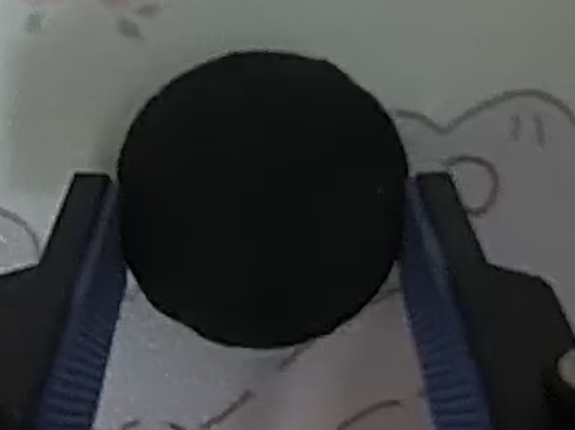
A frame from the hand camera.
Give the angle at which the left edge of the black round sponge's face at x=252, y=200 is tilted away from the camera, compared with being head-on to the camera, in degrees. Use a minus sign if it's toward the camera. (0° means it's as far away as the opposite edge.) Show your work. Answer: Normal (right, down, forward): x=0.09, y=0.19, z=-0.98
Result: -3
